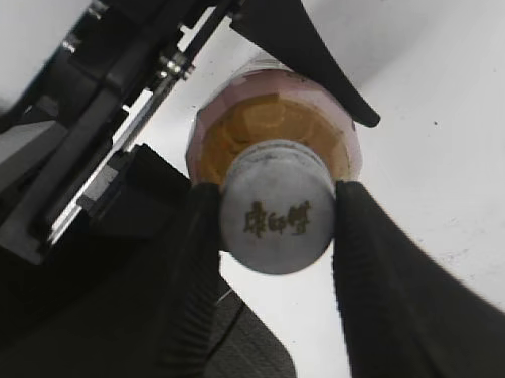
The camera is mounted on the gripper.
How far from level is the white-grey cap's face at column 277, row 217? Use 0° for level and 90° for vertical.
4°.
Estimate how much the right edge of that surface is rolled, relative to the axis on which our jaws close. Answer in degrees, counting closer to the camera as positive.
3
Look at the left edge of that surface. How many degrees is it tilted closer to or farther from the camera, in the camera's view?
2° farther from the camera.
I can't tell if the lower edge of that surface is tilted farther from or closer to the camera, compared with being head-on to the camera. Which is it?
Farther from the camera.
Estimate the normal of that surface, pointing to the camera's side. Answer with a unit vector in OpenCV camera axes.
[-0.08, 0.21, -0.98]
